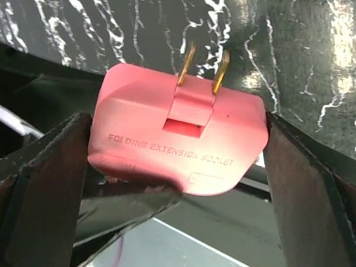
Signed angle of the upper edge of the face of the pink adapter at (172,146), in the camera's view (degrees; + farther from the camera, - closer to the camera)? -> -49
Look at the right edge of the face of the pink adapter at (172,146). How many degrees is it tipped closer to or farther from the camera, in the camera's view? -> 2 degrees closer
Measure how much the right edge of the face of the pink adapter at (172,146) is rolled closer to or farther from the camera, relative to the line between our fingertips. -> 1 degree closer
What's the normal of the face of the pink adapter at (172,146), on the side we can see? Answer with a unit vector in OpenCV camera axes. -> x=-0.02, y=0.74, z=-0.68
